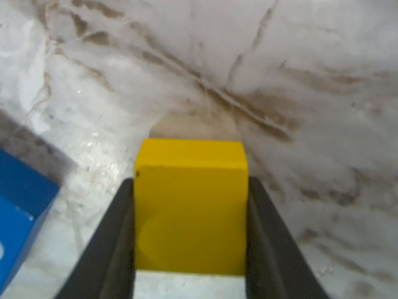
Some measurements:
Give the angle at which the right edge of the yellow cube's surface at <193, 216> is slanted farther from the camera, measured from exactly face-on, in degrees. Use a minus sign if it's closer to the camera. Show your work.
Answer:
Normal (right, down, forward): [-0.02, 0.37, -0.93]
Result: -3
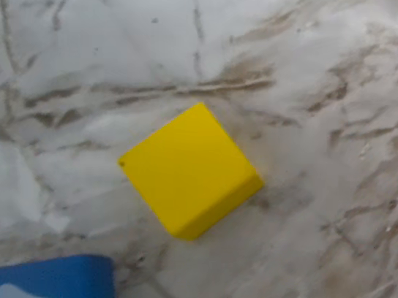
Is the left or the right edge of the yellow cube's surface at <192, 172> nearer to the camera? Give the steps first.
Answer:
Normal (right, down, forward): [-0.33, -0.27, -0.91]
Result: Right
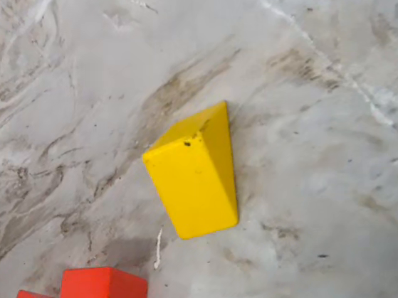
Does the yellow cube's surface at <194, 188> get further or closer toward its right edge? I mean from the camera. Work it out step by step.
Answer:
Normal (right, down, forward): [-0.31, 0.36, -0.88]
Result: Closer
